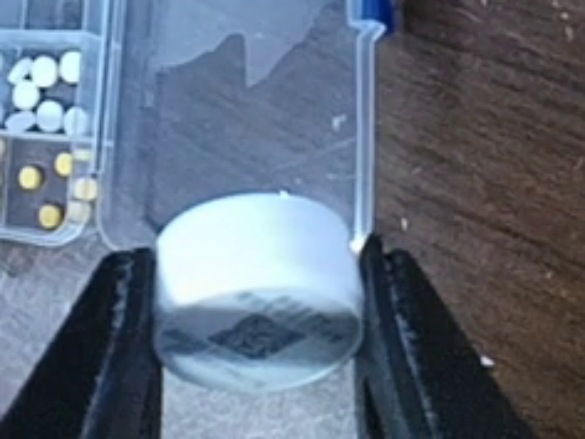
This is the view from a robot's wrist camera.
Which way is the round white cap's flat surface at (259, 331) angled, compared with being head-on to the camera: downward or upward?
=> Down.
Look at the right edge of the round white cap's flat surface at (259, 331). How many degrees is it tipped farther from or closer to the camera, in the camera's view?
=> Farther by 5 degrees.
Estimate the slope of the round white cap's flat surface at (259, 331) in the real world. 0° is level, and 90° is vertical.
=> 50 degrees.
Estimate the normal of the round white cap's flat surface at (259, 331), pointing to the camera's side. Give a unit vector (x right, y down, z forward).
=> x=0.09, y=0.73, z=-0.68
